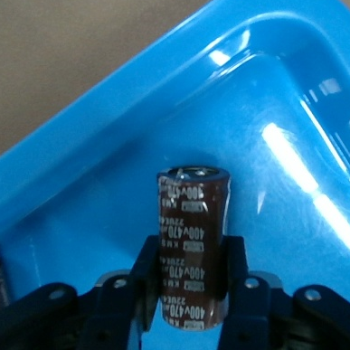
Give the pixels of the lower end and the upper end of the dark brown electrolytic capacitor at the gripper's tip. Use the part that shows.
(192, 330) and (191, 165)
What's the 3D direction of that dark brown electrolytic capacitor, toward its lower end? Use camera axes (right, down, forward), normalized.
(0.02, 0.97, 0.25)
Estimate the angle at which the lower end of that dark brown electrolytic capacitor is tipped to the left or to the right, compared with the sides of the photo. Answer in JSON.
{"direction": "none", "degrees": 0}
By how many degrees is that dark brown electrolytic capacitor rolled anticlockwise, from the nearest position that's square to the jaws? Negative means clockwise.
-2
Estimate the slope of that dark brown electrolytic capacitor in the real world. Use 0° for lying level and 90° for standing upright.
2°
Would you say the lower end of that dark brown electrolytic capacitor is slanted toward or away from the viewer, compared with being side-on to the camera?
Away
